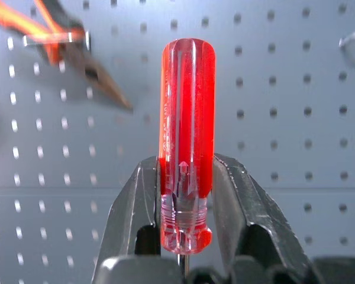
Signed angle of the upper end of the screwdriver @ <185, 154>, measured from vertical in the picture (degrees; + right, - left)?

2

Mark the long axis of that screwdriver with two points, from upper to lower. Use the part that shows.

<189, 38> and <181, 274>

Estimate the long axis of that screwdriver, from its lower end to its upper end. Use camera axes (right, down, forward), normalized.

x=0.03, y=-1.00, z=0.02

